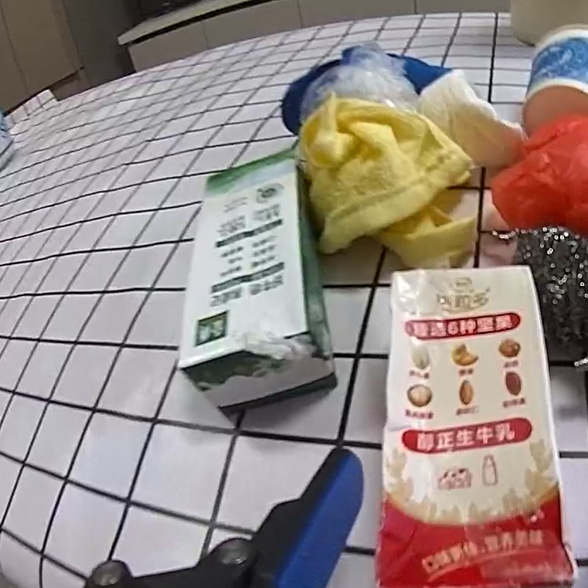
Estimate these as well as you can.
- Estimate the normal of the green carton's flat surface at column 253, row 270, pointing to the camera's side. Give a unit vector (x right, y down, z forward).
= (-0.34, -0.65, -0.68)
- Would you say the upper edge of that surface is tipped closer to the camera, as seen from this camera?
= No.
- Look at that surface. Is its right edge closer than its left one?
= Yes.
